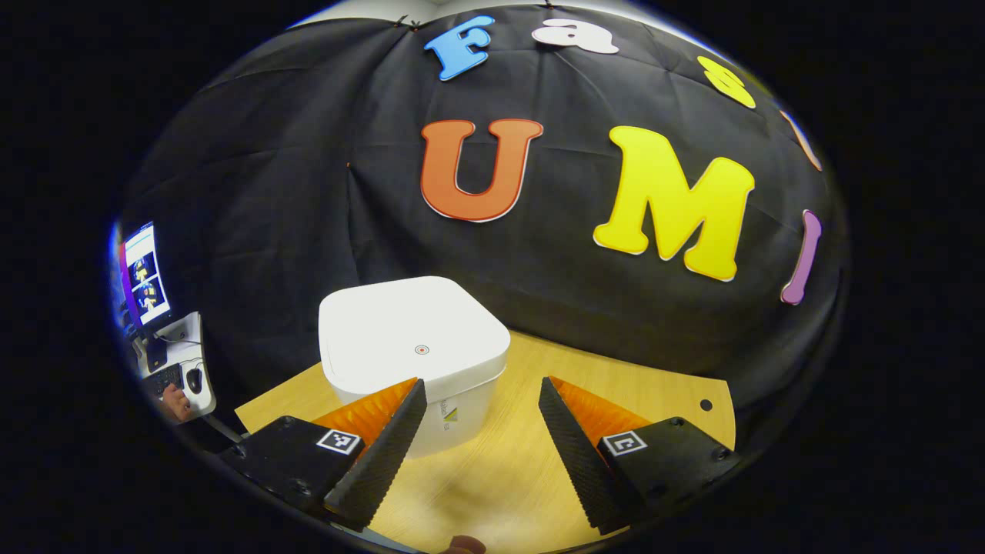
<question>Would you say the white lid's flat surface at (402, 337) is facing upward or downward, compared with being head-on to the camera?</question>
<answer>Up.</answer>
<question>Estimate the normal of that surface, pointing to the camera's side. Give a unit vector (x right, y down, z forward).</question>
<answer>x=0.09, y=-0.89, z=-0.44</answer>
